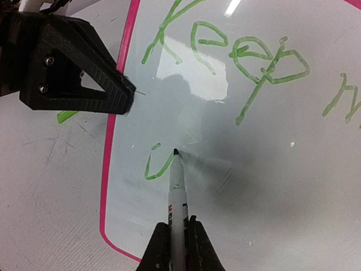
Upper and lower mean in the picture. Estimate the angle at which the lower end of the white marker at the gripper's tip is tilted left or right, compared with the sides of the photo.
right by 1 degree
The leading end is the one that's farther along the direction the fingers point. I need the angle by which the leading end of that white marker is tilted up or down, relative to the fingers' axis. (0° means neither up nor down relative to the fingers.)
up by 3 degrees
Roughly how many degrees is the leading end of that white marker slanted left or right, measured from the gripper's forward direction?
0 degrees
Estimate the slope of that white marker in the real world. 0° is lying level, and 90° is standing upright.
29 degrees
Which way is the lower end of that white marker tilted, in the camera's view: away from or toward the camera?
toward the camera
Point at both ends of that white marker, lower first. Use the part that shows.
x=179, y=270 and x=177, y=148
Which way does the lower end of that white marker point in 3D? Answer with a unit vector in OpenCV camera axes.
x=0.02, y=0.53, z=-0.85
